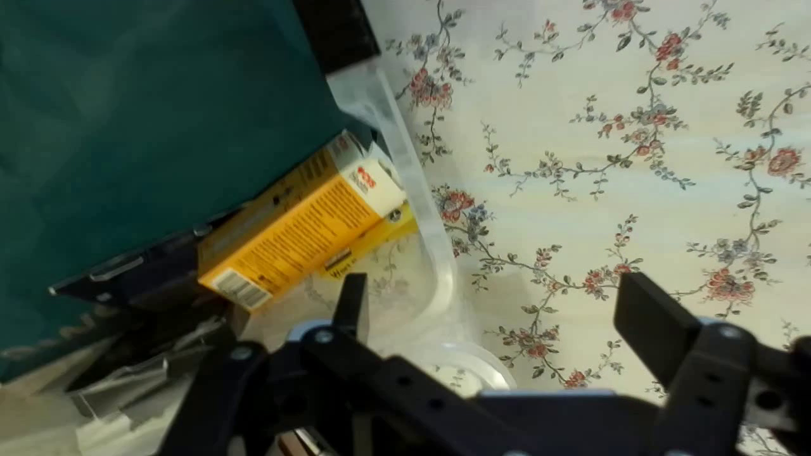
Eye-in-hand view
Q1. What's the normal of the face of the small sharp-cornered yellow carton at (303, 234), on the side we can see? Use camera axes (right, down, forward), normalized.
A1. x=0.26, y=0.66, z=-0.70

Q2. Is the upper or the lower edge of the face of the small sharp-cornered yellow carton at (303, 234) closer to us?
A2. The upper edge

